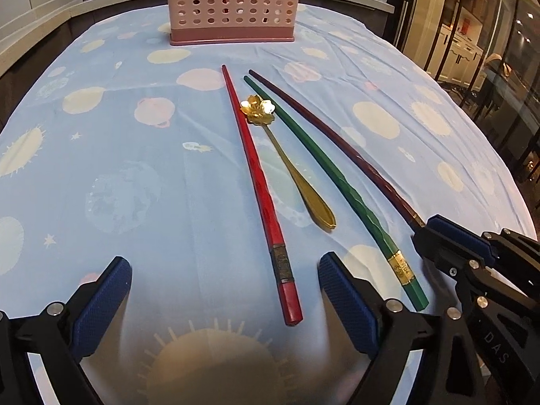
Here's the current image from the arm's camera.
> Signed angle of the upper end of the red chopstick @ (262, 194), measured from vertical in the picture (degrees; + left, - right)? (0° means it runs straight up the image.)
16
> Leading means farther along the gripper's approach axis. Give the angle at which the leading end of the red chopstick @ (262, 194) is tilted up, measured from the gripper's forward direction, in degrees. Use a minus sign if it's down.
37
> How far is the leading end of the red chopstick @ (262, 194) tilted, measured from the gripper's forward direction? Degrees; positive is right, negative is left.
-10
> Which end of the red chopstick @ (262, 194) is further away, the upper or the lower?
Upper.
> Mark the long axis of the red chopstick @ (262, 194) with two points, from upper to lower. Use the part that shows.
(222, 65) and (295, 325)
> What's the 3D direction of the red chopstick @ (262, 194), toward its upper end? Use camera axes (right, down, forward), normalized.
x=-0.24, y=-0.82, z=0.52
